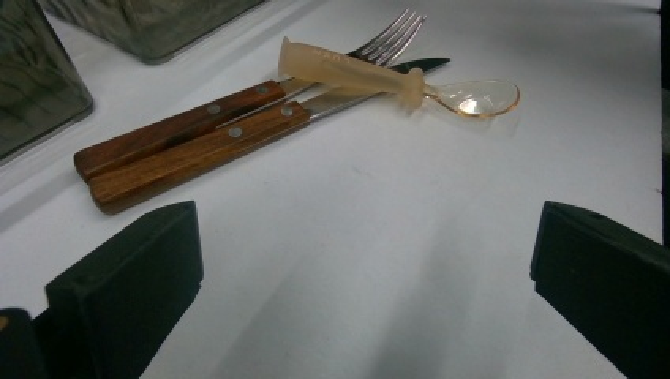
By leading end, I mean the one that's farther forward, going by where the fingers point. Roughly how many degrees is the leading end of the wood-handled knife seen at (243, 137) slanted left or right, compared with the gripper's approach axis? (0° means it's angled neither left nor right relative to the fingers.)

right by 53 degrees

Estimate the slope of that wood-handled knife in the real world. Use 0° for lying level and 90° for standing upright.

3 degrees

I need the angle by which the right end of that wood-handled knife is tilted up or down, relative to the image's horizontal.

up by 22 degrees

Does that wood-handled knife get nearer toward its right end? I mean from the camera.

nope

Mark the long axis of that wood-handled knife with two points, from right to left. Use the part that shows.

(373, 83) and (93, 199)

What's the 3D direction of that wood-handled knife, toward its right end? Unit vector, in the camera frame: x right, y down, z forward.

x=0.77, y=-0.44, z=0.46

